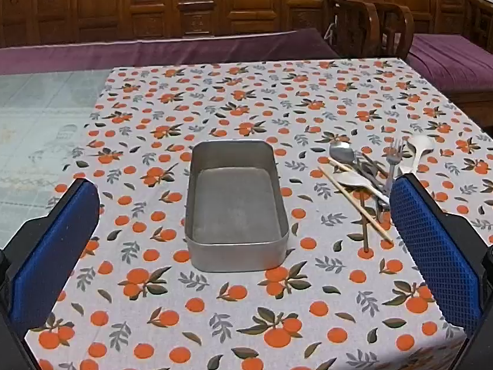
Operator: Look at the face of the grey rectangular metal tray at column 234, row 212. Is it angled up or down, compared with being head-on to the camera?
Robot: up
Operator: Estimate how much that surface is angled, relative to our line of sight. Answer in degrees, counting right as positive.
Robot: -1
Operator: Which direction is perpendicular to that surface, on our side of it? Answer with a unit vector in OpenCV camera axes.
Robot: (0.01, -0.74, -0.67)
